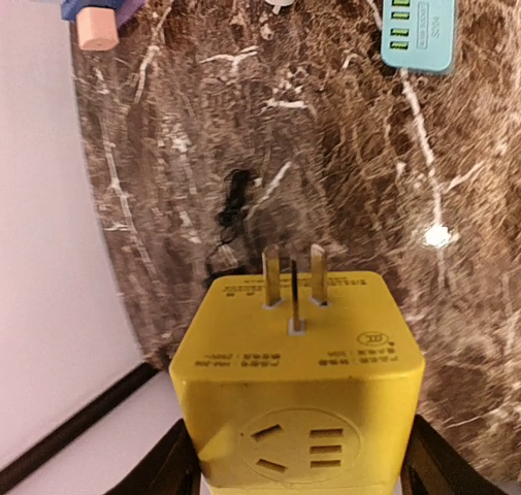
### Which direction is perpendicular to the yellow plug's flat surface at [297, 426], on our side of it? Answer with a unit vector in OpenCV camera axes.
[-0.10, 0.25, -0.96]

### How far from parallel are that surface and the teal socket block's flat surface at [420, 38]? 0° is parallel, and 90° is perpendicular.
32°

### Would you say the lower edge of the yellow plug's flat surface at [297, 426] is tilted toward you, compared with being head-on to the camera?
no

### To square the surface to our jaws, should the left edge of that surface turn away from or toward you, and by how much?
0°

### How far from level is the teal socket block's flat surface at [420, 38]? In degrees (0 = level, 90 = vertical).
1°

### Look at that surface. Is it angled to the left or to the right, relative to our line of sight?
to the left

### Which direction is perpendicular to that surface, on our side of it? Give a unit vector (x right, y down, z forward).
[-0.58, 0.37, -0.73]

